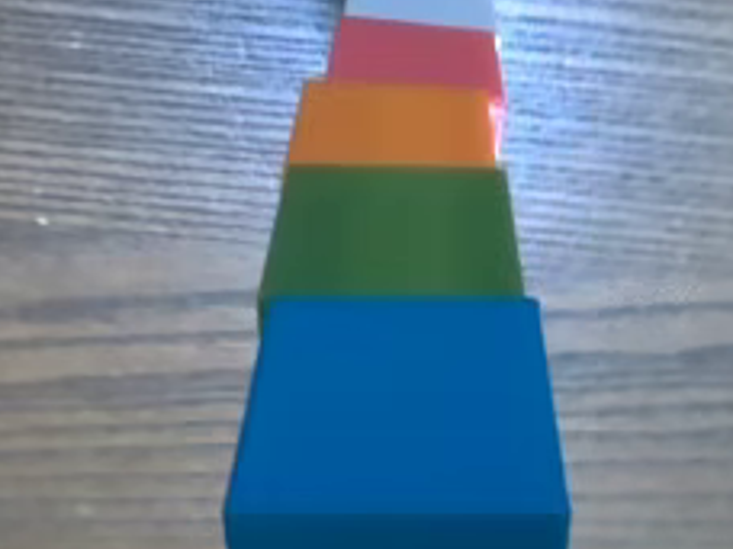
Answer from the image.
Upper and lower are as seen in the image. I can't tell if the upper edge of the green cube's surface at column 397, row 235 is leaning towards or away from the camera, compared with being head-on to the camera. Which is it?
Away
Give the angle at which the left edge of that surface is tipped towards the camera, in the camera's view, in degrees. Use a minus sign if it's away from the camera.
0
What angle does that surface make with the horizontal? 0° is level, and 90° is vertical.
77 degrees
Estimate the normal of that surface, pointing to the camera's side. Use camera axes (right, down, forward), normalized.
[-0.02, -0.68, -0.73]
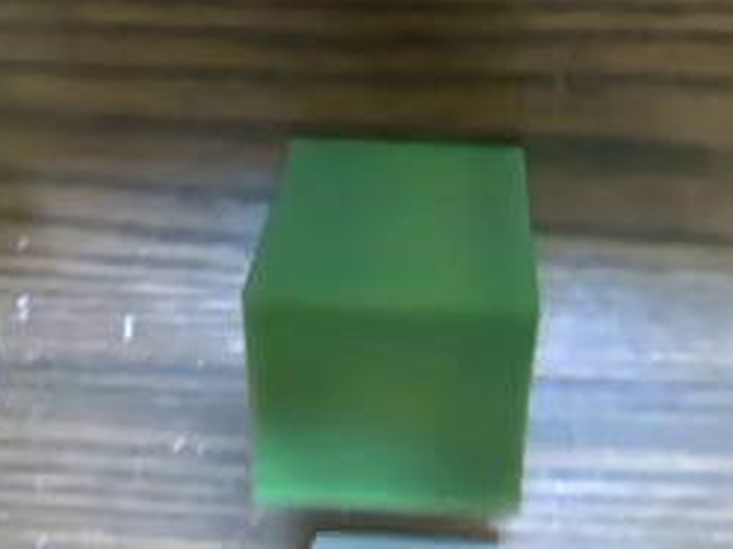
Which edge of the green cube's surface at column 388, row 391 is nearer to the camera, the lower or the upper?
Upper
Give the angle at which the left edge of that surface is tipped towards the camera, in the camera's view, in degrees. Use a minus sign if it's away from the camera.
-4
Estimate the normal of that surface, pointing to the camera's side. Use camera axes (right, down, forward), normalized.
[-0.08, 0.60, -0.80]
